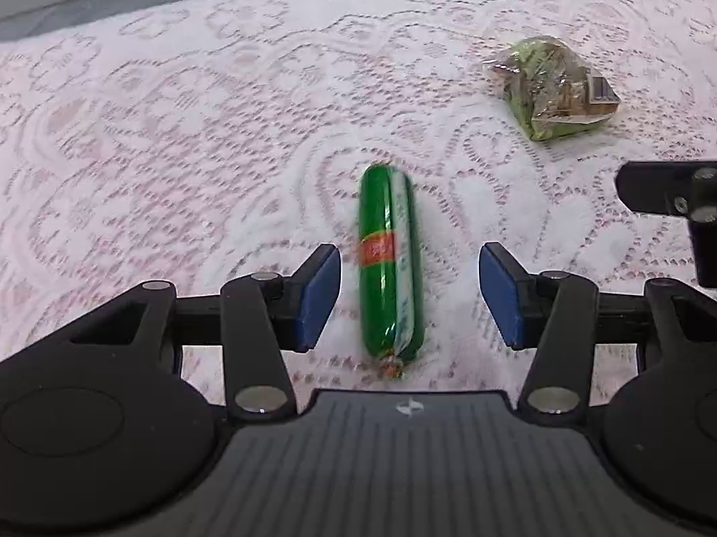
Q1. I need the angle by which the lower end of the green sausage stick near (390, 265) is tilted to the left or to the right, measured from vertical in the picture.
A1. 3° right.

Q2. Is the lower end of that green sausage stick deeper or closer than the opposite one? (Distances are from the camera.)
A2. Closer.

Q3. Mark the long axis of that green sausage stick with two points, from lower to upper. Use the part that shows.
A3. (395, 367) and (385, 163)

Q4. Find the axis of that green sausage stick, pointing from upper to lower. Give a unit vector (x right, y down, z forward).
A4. x=0.00, y=0.87, z=-0.49

